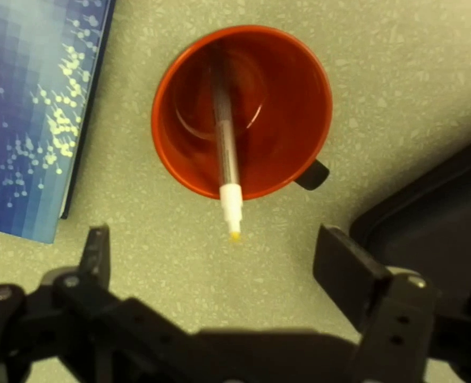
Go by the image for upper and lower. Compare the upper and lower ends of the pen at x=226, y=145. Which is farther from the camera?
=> Upper.
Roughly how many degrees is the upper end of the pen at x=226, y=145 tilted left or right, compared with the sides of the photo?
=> 6° left.
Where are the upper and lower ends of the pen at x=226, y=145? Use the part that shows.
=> x=216, y=47 and x=235, y=240
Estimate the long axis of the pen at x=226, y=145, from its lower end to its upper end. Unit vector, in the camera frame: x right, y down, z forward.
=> x=-0.09, y=-0.91, z=0.41
